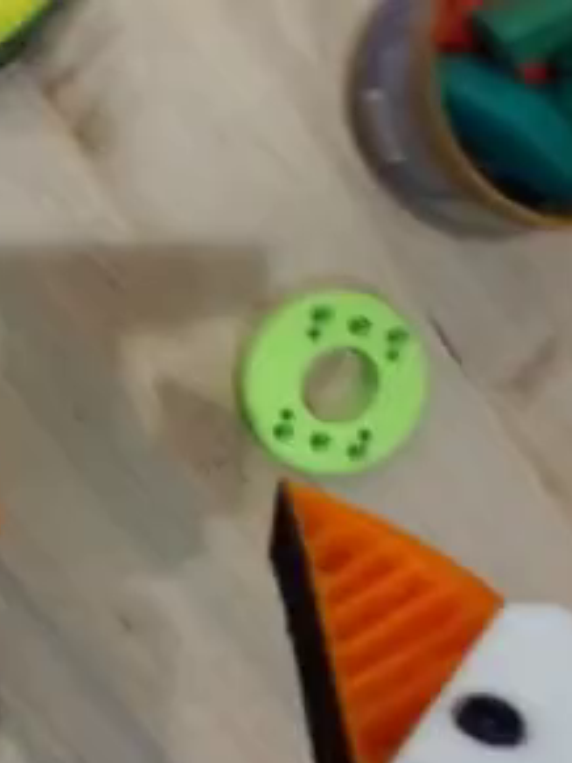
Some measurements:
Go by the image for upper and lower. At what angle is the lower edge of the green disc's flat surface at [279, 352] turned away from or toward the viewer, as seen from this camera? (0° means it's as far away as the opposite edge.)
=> 5 deg away
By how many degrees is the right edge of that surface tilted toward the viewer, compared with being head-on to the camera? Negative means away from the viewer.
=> -17
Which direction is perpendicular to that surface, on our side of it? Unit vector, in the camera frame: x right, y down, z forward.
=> [0.30, 0.11, -0.95]
